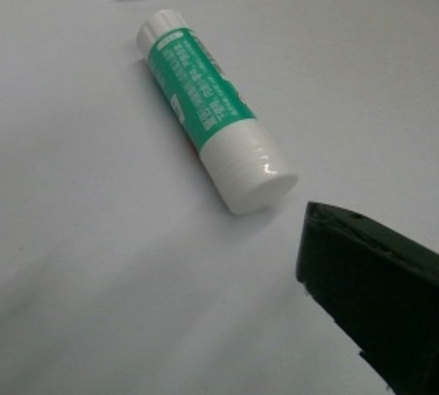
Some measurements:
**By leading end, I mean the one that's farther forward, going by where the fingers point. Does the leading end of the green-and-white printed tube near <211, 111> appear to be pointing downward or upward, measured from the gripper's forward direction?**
Up

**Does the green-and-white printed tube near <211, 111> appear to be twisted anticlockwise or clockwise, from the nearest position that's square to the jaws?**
Anticlockwise

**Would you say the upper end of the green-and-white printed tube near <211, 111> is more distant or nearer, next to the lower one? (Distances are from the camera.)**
More distant

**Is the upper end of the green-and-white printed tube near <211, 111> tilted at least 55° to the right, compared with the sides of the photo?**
No

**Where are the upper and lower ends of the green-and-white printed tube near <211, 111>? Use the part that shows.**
<151, 17> and <270, 204>

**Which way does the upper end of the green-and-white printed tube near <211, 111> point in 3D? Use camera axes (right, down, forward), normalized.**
[-0.44, -0.83, 0.33]

